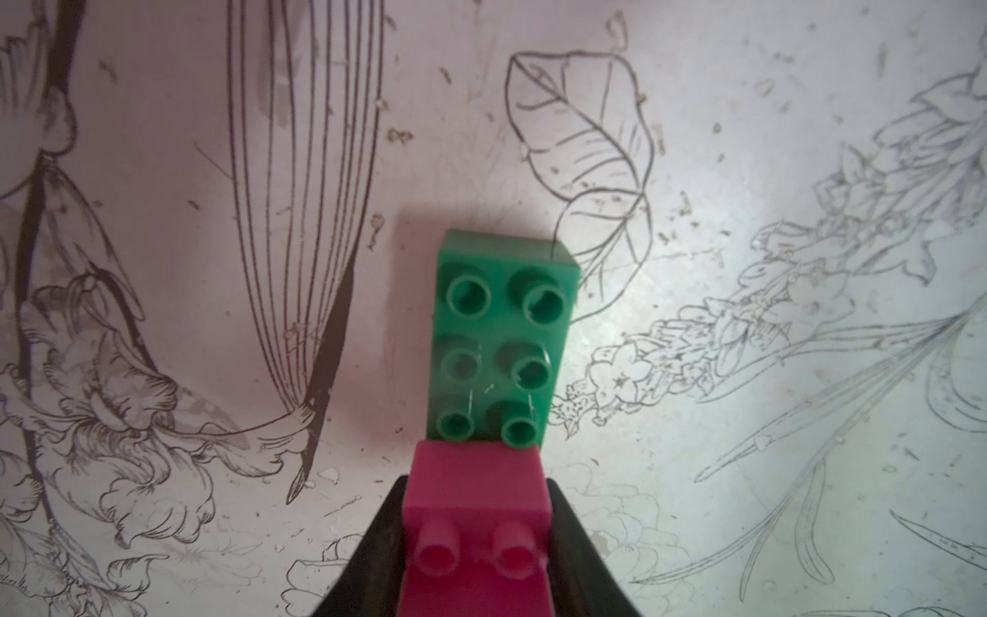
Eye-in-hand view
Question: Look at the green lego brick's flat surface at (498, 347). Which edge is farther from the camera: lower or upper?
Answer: Lower

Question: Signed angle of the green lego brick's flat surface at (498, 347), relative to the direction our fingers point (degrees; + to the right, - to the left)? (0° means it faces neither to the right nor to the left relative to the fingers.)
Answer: -1

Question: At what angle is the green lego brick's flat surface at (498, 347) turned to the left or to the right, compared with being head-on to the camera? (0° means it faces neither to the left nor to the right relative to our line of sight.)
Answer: Right by 2 degrees

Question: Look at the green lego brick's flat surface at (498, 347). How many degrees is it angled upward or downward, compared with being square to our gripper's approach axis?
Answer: Up by 6 degrees

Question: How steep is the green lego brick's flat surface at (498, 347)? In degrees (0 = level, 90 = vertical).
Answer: 3 degrees

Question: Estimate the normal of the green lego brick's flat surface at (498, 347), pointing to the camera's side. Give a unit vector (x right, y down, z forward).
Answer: x=0.02, y=0.37, z=-0.93

